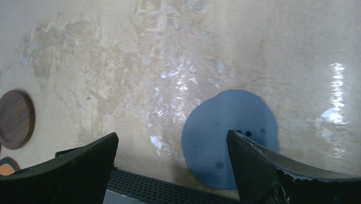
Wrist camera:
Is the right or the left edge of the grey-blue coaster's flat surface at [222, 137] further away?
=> Left
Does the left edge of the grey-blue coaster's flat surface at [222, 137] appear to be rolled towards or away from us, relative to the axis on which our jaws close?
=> Away
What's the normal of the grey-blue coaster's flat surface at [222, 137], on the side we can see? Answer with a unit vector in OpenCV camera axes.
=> [-0.38, -0.05, -0.92]
